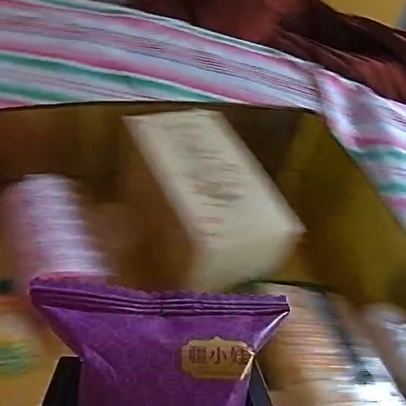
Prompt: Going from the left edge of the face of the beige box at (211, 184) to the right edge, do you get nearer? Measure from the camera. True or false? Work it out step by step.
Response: Normal (right, down, forward): x=0.22, y=-0.69, z=-0.69
Result: false

